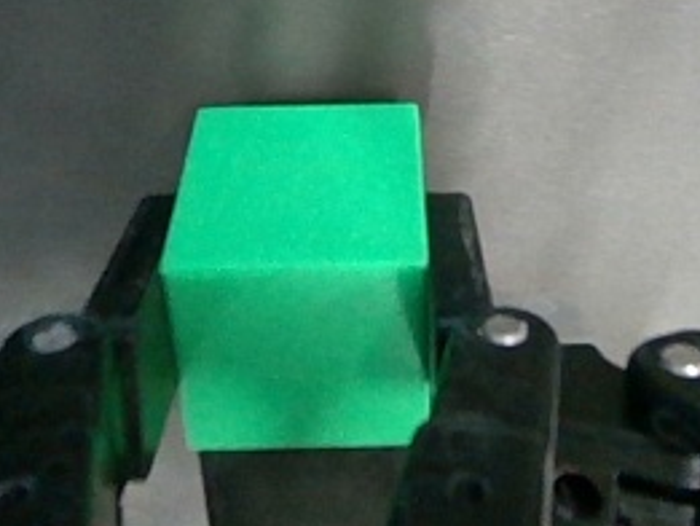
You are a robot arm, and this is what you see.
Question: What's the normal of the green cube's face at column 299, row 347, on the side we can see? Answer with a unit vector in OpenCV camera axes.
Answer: [-0.03, 0.65, -0.76]

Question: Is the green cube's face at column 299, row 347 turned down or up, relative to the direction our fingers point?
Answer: down

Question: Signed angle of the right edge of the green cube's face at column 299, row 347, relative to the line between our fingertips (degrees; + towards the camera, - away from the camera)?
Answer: 1

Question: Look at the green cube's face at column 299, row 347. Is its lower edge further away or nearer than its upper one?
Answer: further away

